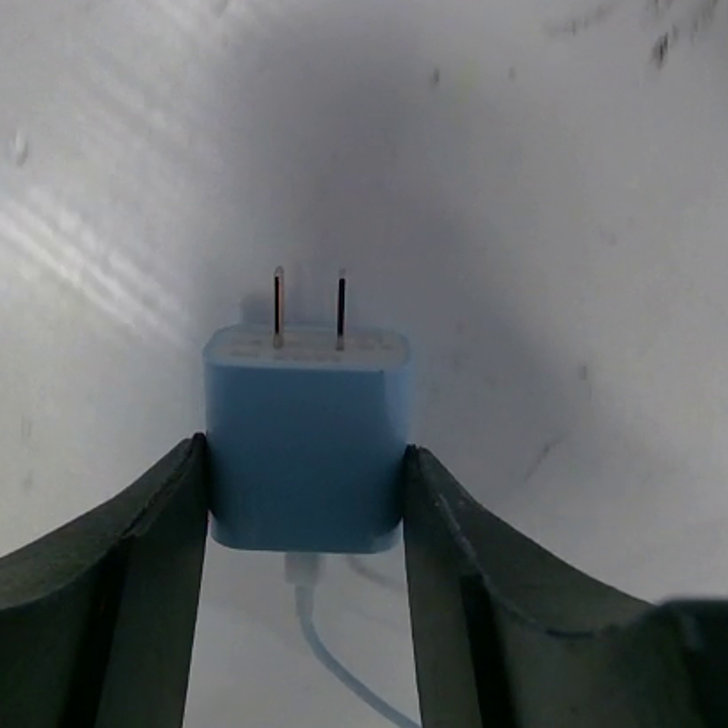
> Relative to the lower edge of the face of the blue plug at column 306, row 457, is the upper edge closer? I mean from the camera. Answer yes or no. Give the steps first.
Normal (right, down, forward): (0.04, 0.35, -0.94)
Result: Yes.
